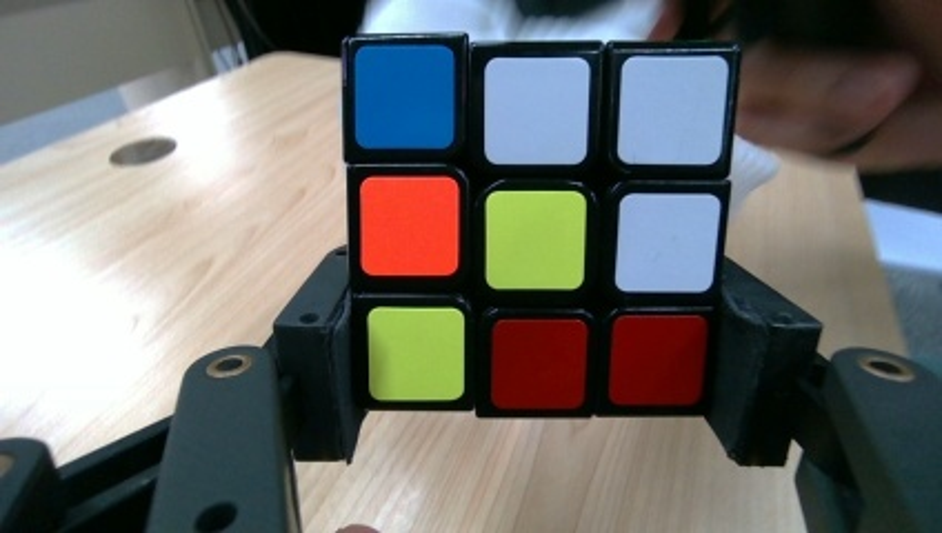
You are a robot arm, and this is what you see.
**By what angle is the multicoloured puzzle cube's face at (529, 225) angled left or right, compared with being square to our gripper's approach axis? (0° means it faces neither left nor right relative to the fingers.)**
left by 1 deg

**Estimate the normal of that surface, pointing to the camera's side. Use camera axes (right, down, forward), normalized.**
(-0.02, 0.20, -0.98)

